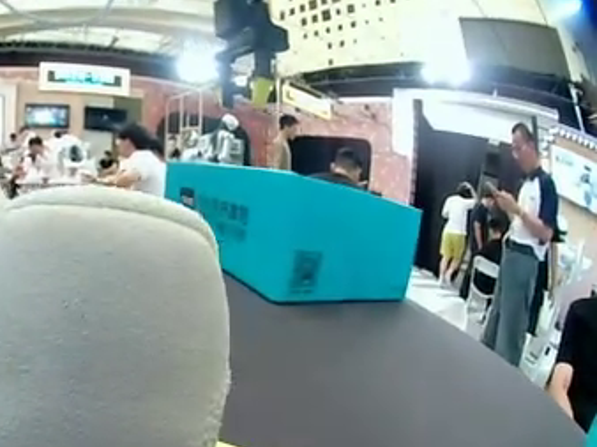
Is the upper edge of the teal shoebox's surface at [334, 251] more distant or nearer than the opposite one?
nearer
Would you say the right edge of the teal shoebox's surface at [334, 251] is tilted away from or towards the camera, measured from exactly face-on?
away
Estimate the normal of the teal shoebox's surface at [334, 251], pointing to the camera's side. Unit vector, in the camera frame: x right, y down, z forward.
[0.66, 0.19, -0.73]
